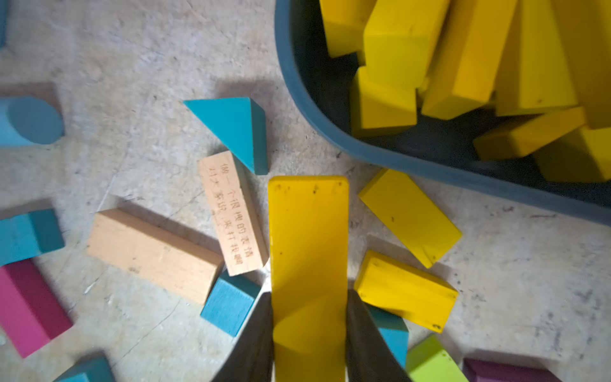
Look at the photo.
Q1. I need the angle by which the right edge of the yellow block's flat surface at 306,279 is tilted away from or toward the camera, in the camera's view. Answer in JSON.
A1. {"direction": "away", "degrees": 2}

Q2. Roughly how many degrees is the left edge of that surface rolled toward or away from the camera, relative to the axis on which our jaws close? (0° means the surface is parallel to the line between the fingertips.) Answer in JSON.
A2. {"direction": "toward", "degrees": 2}

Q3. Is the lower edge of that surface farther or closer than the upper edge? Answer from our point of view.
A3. Farther

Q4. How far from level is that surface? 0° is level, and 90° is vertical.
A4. 5°

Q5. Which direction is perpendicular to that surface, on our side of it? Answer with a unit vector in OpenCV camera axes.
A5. [0.02, 0.12, -0.99]

